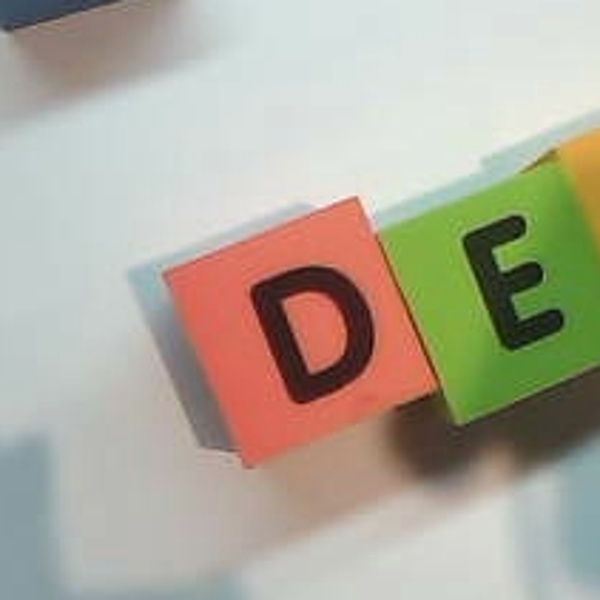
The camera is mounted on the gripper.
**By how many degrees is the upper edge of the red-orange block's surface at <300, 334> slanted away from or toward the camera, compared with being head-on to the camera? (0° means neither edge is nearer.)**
1 degree away

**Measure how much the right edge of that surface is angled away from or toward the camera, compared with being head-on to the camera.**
1 degree away

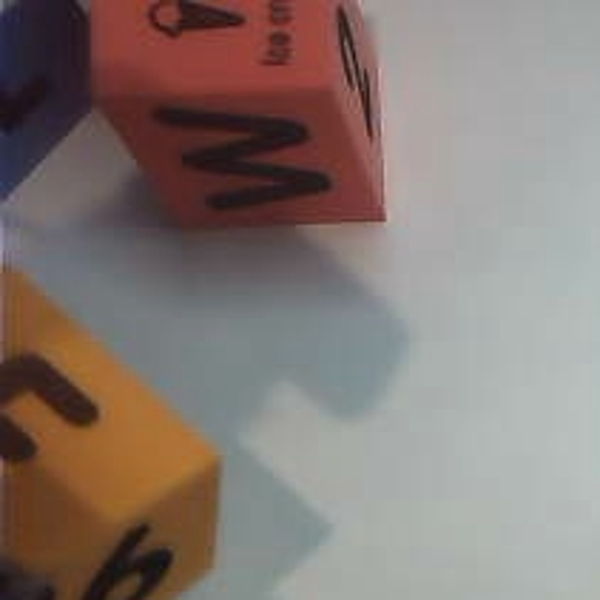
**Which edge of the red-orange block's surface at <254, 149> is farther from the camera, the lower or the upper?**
lower

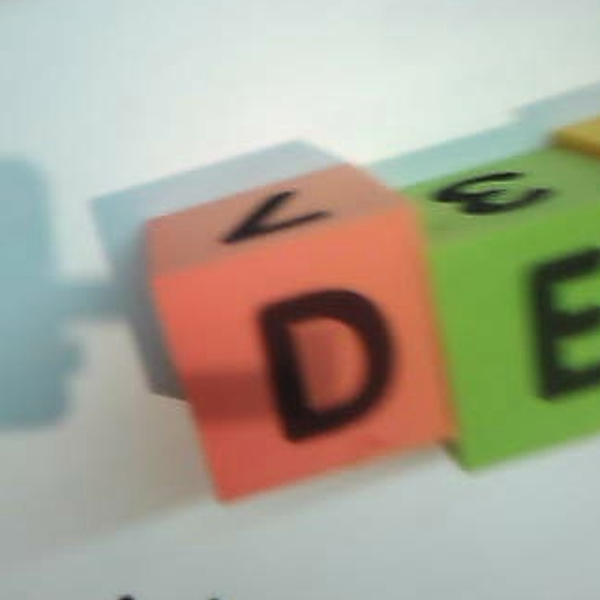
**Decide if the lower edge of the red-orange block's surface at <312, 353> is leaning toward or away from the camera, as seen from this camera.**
away

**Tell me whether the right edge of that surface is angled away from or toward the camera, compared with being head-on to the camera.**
away

